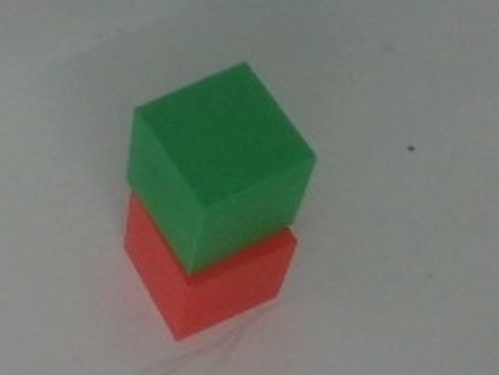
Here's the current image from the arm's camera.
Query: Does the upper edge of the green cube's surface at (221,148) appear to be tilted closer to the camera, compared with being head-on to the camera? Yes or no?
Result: No
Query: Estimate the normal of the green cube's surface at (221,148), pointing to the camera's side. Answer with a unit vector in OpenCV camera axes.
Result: (0.11, -0.46, -0.88)
